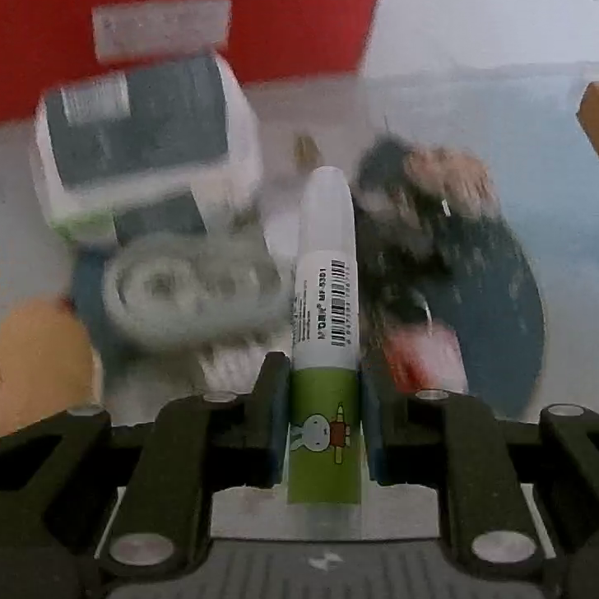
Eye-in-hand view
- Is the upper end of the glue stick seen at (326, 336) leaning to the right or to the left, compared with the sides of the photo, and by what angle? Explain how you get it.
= Ends: upper (329, 167); lower (323, 503)
Result: 1° right
